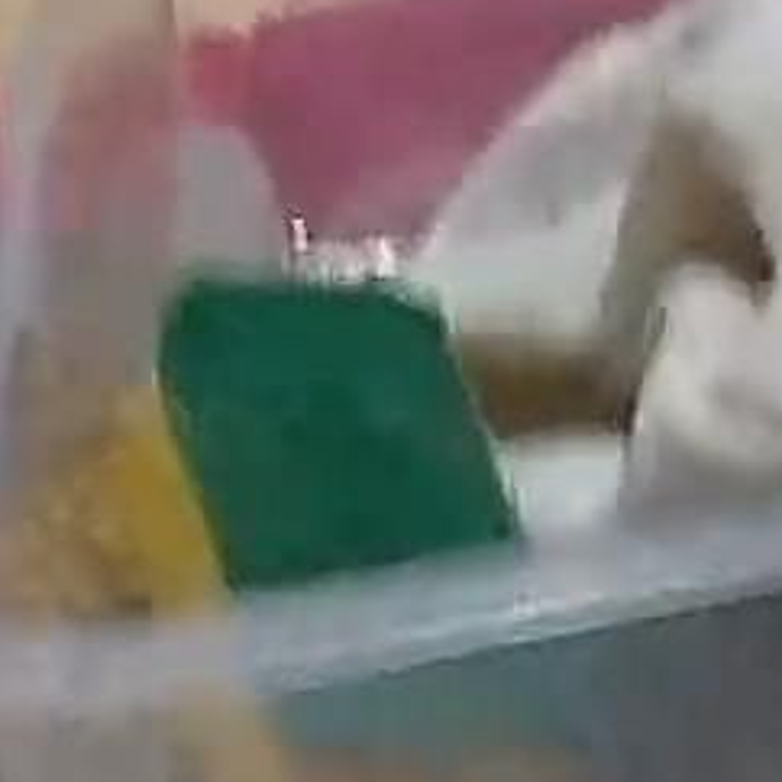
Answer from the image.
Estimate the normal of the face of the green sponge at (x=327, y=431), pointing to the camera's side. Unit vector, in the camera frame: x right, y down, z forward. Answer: x=0.23, y=-0.71, z=-0.66
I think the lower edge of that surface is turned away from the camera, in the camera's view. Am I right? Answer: no
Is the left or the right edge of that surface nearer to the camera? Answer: left
